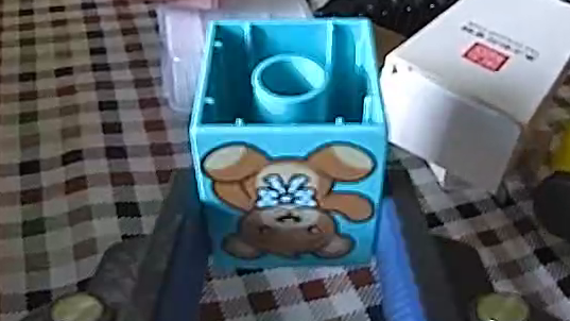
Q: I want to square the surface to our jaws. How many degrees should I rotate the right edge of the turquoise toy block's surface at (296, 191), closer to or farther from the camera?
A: Turn it 1° farther from the camera.
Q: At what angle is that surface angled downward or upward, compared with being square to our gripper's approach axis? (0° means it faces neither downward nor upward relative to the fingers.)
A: 16° down.
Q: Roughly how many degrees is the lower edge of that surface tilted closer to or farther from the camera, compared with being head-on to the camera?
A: 46° farther.
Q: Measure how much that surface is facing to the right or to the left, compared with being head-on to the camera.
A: 0°.
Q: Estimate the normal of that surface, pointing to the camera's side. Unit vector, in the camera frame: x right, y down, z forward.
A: [-0.01, 0.68, -0.73]
